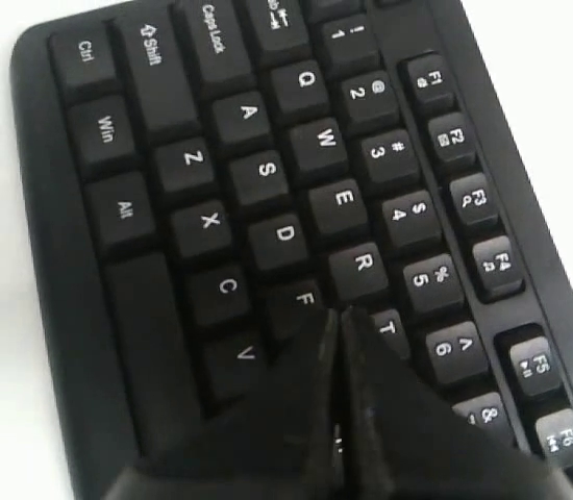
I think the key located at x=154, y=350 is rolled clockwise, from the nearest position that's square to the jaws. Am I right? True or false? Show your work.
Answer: Ends: upper x=136, y=257; lower x=173, y=449
Axis, lower to upper (right, down, forward): [-0.24, -0.96, 0.16]
Fingers: [0.07, -0.39, 0.92]
Result: False.
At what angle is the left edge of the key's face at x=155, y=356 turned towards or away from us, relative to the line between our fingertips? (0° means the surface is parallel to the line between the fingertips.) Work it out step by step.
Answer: Normal (right, down, forward): [-0.11, -0.14, -0.98]
Line between the fingertips: [1.00, 0.02, -0.07]
Result: 2° away.
